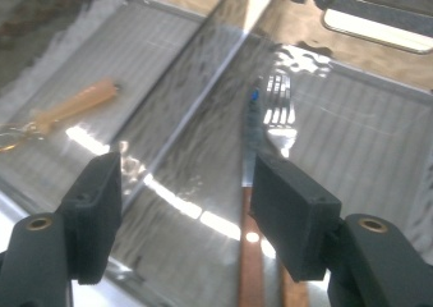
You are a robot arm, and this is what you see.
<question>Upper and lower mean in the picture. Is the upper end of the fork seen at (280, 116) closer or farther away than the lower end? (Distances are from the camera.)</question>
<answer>Farther away.</answer>
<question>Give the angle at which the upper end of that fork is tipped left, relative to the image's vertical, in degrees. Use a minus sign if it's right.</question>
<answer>5</answer>
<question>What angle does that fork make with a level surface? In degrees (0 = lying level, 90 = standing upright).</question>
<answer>0°.</answer>
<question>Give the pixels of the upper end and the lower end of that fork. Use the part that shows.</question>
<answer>(276, 74) and (284, 158)</answer>
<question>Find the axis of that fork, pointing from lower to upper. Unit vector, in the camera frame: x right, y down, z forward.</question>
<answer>x=0.02, y=-0.89, z=0.45</answer>
